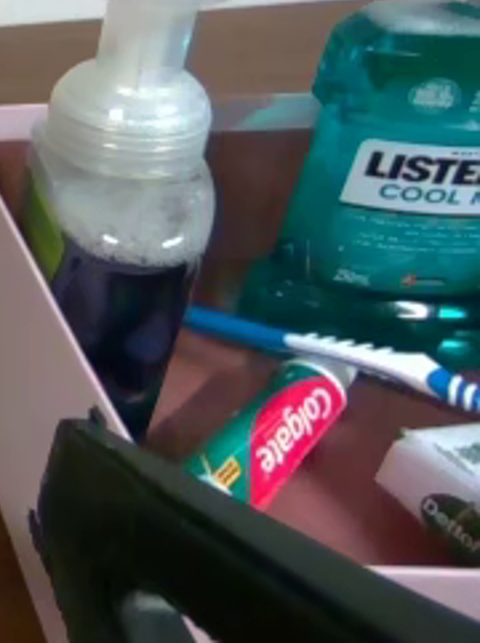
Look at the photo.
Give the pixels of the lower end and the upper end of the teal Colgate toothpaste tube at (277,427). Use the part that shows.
(217,492) and (339,360)

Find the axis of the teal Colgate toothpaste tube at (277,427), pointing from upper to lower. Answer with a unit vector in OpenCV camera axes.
(-0.40, 0.44, -0.80)

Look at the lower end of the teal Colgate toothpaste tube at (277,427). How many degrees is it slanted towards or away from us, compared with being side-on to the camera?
50 degrees towards us.

